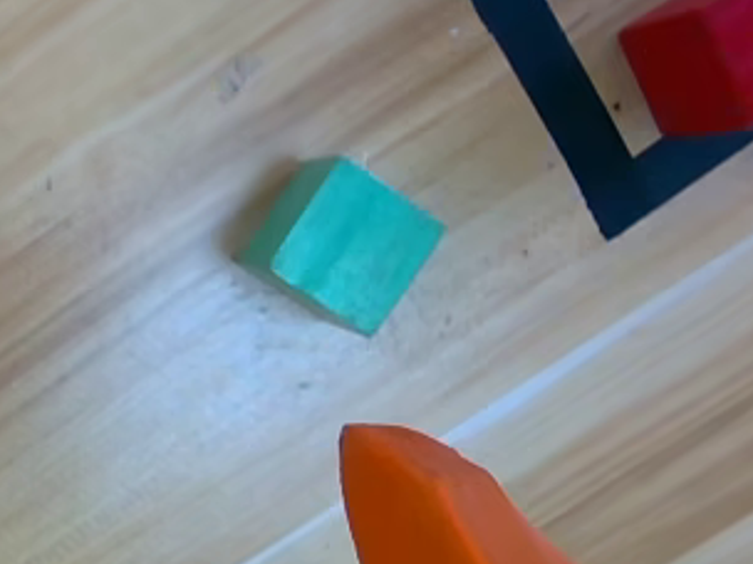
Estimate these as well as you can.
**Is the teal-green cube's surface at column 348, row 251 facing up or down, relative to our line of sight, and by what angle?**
1° down

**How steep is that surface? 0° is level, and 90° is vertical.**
1°

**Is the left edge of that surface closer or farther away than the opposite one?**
Closer

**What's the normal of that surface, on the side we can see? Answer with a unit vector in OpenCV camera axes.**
x=0.35, y=0.05, z=-0.94

